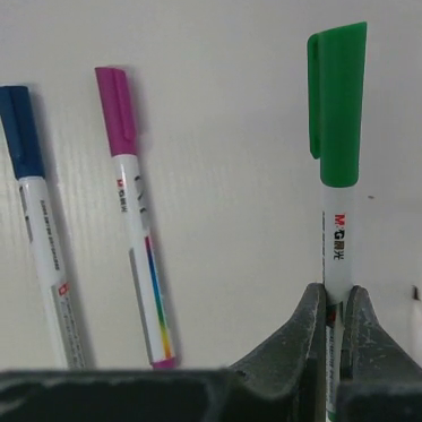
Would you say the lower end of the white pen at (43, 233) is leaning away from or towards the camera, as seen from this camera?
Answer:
Towards the camera.
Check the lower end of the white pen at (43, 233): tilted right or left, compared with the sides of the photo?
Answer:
Right.
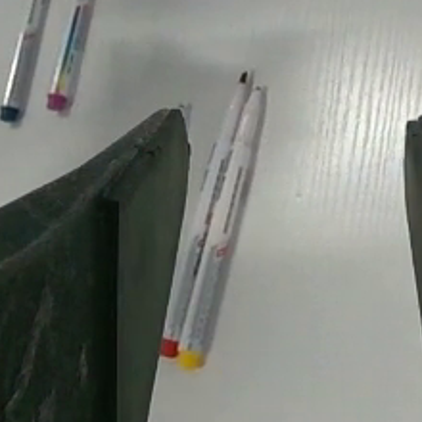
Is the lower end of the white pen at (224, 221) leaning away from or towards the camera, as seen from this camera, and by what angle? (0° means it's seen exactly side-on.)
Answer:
5° towards the camera.
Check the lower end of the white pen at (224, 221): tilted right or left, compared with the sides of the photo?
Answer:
Left.
